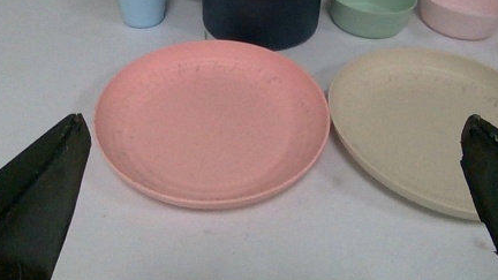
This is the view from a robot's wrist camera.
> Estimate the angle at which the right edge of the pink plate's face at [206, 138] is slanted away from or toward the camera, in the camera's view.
0 degrees
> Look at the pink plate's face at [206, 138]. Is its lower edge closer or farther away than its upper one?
Closer
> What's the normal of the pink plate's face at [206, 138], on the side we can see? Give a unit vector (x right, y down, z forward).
(0.05, -0.70, -0.71)
